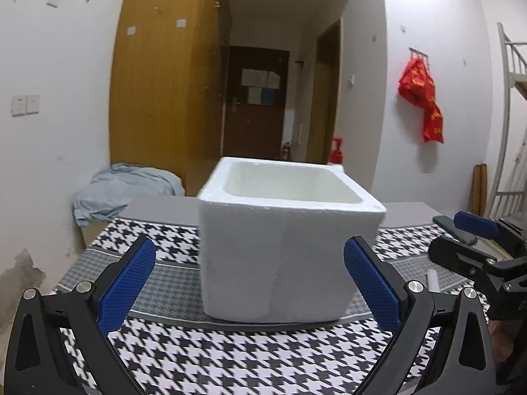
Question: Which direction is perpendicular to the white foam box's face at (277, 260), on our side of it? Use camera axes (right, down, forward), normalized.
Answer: x=0.04, y=0.38, z=-0.92

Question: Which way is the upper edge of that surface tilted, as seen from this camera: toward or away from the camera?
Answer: toward

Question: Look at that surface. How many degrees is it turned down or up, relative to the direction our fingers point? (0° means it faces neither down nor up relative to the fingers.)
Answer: 0 degrees

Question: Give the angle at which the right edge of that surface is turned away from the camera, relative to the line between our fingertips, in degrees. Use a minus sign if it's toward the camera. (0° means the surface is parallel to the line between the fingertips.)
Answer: -2

